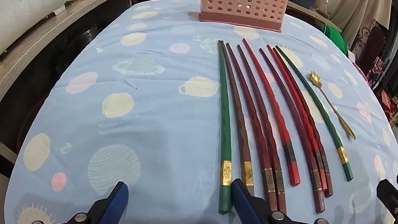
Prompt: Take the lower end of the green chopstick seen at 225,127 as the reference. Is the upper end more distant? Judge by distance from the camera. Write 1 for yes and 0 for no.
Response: 1

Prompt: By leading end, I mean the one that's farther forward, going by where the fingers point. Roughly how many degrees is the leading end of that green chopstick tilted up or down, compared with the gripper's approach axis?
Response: 44° up

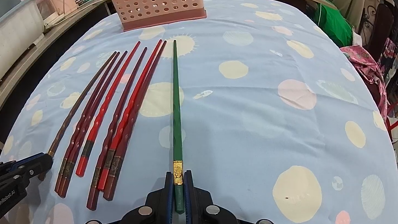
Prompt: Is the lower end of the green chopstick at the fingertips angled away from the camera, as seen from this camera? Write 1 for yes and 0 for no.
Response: 0

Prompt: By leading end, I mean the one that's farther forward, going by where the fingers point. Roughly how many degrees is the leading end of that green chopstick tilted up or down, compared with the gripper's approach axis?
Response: 42° up

